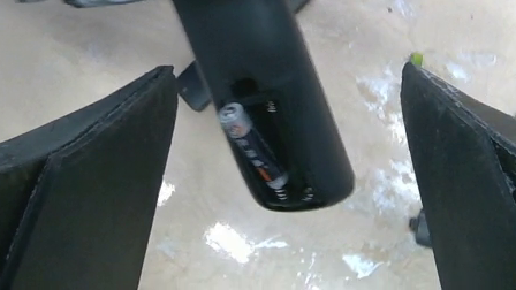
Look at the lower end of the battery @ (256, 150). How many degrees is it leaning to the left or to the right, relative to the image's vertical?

Right by 35 deg

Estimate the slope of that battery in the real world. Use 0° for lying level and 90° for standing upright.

43 deg

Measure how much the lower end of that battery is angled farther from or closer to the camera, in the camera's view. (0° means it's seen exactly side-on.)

Farther by 31 deg

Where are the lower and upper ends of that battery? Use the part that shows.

(289, 197) and (224, 105)

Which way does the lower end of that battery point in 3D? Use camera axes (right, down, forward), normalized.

x=0.51, y=0.70, z=0.51

